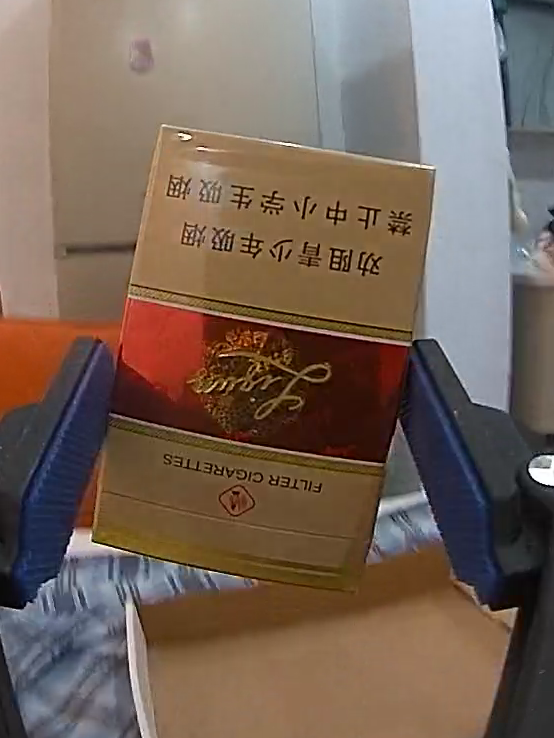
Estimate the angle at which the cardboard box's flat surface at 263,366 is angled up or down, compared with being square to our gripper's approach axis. Up by 24 degrees
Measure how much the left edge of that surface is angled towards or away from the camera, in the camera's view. Away by 3 degrees
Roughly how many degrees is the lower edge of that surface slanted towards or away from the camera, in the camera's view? Away by 8 degrees
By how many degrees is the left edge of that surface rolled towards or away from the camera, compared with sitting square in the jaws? Away by 5 degrees
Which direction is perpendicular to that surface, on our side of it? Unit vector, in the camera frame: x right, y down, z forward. [-0.04, 0.14, -0.99]
